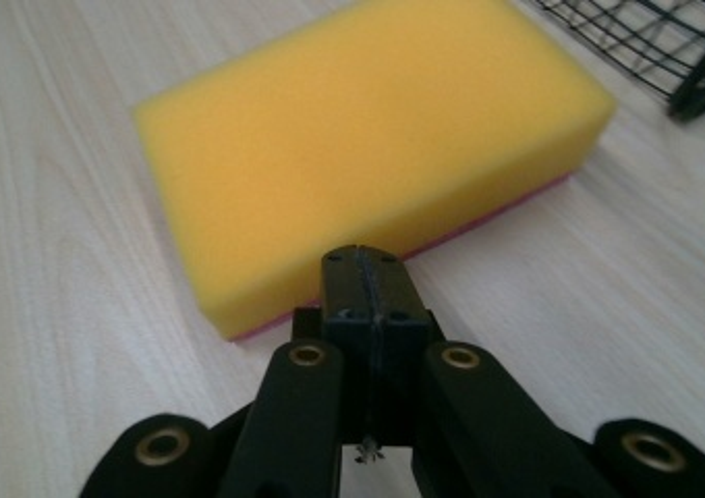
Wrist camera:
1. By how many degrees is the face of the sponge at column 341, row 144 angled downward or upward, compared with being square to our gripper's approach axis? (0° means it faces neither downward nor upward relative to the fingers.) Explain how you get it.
Normal (right, down, forward): x=-0.07, y=-0.38, z=-0.92
Fingers: x=-0.09, y=-0.30, z=0.95
Result: 40 degrees up
